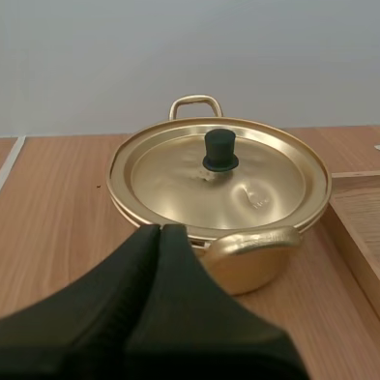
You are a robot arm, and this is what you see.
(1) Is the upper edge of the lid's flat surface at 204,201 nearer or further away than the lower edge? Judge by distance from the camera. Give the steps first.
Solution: Normal (right, down, forward): [0.02, -0.81, -0.59]
Result: further away
